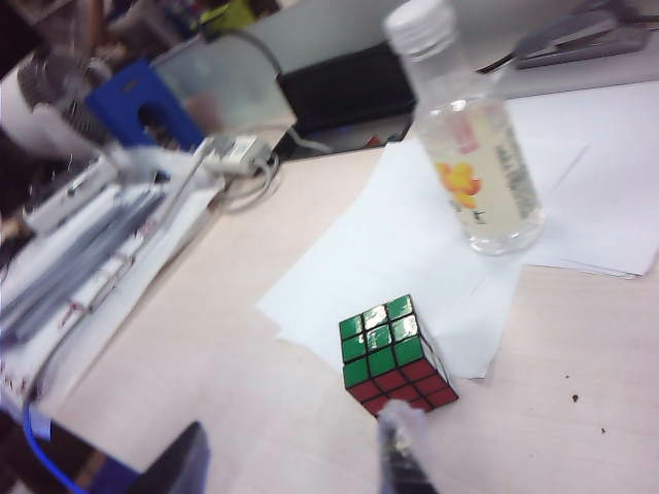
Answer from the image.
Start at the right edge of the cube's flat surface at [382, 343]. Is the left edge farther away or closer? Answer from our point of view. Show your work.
Normal (right, down, forward): x=-0.48, y=-0.66, z=-0.57
Result: farther away
